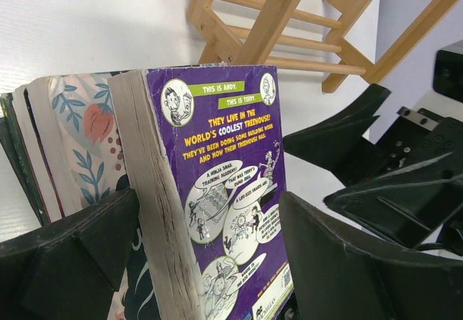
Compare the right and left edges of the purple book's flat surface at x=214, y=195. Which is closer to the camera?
left
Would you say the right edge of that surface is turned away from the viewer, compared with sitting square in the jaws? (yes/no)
yes
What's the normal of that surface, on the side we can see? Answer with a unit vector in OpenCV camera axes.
(0.80, 0.03, -0.60)
